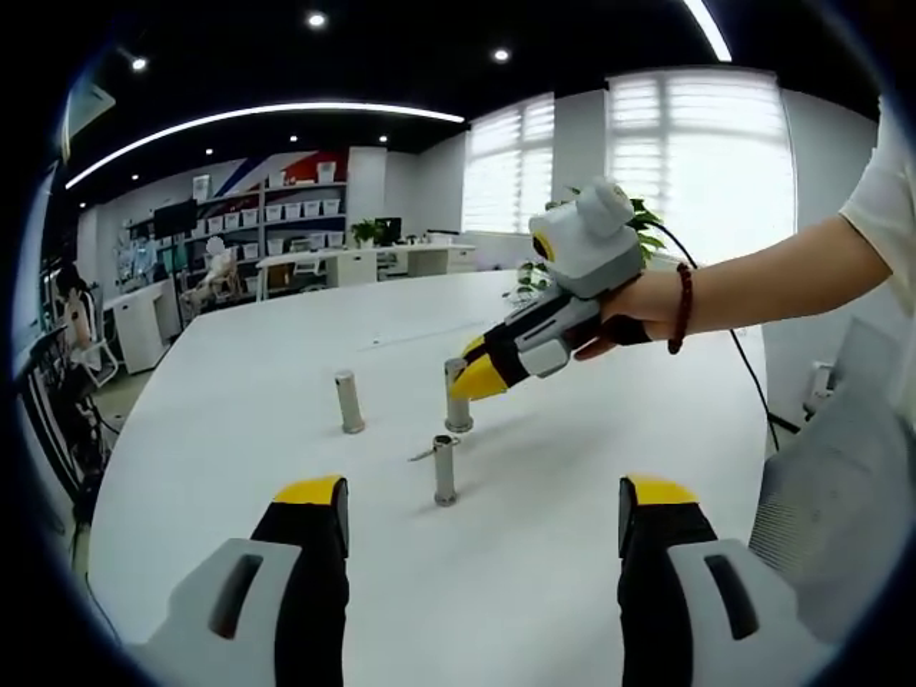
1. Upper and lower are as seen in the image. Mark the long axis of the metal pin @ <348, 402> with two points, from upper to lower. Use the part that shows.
<343, 370> and <354, 433>
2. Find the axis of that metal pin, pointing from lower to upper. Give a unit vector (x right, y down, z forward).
[0.02, -0.93, -0.36]
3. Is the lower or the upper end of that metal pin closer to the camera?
upper
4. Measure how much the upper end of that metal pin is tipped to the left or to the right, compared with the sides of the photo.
10° left
